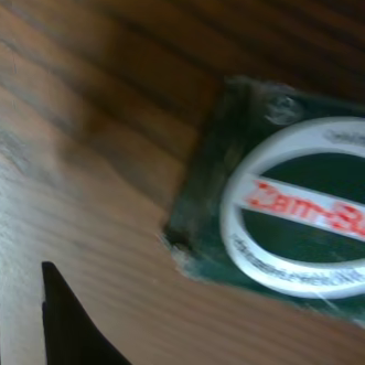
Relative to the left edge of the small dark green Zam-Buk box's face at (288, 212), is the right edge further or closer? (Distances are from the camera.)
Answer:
further
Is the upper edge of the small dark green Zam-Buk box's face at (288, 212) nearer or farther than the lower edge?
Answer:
nearer
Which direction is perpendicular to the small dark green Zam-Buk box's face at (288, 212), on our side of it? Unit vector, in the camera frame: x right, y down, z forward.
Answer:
x=0.24, y=0.29, z=-0.93
